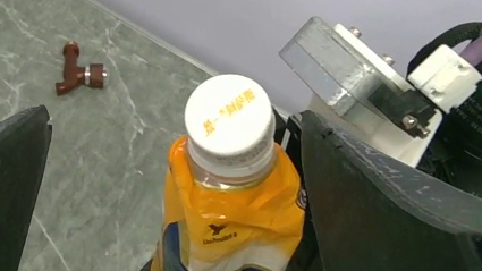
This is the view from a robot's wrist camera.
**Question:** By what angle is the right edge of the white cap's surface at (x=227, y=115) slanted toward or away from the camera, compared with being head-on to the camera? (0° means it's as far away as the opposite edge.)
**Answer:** 4 degrees toward the camera

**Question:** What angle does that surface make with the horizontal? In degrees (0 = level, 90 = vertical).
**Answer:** 31 degrees

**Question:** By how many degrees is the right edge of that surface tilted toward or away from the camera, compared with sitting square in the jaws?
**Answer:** 8 degrees toward the camera

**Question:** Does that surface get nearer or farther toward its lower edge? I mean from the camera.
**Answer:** Nearer

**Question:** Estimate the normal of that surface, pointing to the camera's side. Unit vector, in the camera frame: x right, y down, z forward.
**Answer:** x=-0.04, y=-0.33, z=-0.94

